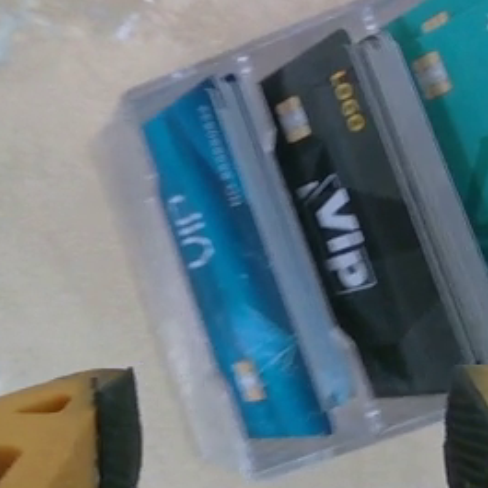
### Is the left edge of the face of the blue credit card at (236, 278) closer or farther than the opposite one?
farther

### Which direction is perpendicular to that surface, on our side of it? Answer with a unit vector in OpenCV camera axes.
[-0.72, 0.25, -0.65]

